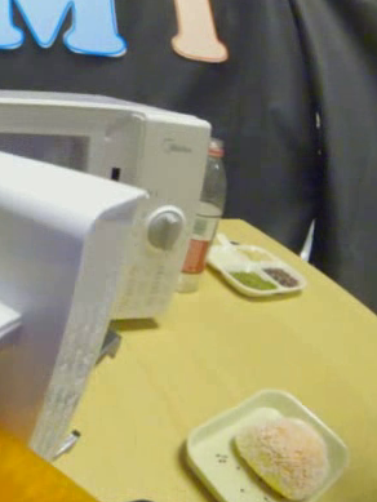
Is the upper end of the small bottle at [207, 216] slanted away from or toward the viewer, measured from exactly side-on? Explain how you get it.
Ends: upper [220, 139]; lower [185, 292]
Axis, lower to upper (right, down, forward): x=0.24, y=-0.91, z=-0.33
Result: Toward
